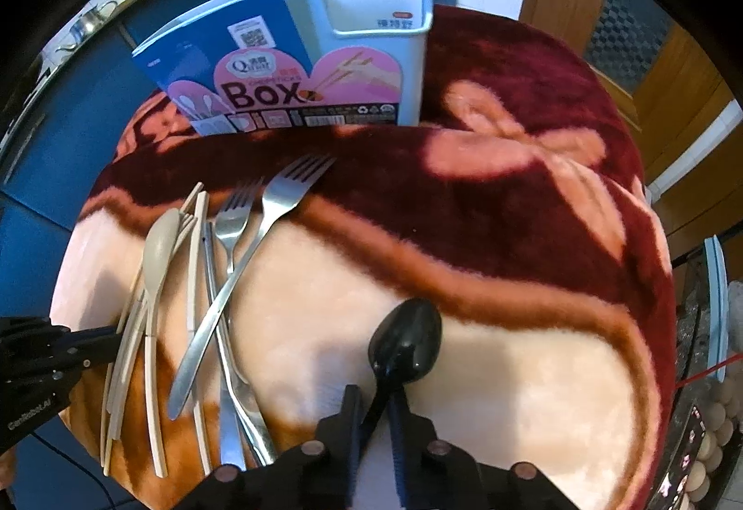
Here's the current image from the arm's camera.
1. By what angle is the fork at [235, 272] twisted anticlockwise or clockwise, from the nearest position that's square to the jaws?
28° clockwise.
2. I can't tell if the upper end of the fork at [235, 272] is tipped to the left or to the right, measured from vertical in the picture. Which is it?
Right.
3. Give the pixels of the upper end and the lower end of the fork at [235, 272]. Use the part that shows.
[320, 148] and [174, 410]
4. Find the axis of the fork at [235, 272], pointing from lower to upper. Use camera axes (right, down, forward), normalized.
(0.43, -0.82, 0.37)
